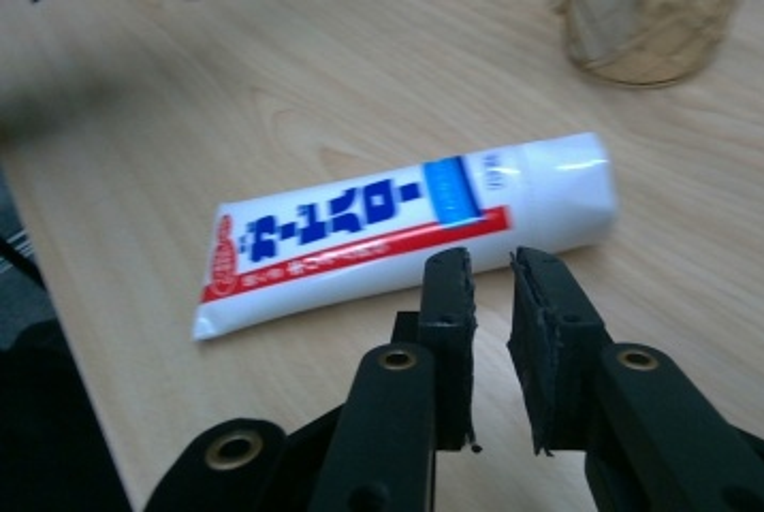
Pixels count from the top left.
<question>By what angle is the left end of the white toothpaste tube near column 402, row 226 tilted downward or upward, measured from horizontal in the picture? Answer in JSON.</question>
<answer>{"direction": "down", "degrees": 15}</answer>
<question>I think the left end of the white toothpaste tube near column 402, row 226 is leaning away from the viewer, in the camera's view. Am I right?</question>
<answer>yes</answer>
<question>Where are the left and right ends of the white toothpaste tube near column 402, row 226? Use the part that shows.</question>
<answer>column 178, row 288 and column 611, row 170</answer>
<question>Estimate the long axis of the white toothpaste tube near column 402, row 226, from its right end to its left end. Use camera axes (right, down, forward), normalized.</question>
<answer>[-0.93, 0.25, 0.28]</answer>
